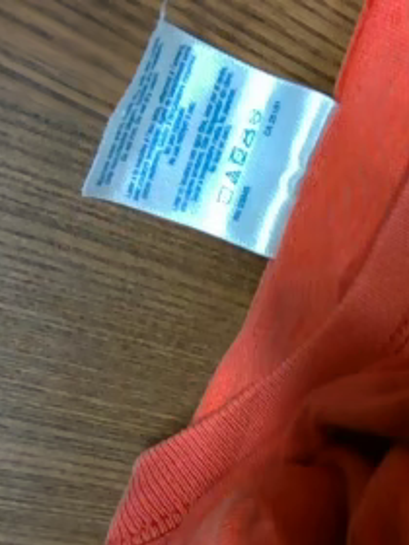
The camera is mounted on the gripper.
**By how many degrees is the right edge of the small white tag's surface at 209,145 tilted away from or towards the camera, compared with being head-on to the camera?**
away by 5°

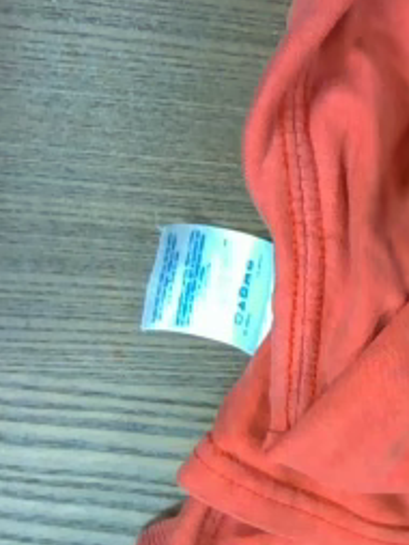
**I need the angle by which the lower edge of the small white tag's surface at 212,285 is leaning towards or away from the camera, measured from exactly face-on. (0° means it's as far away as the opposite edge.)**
away by 12°

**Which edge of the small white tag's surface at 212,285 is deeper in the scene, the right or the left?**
left

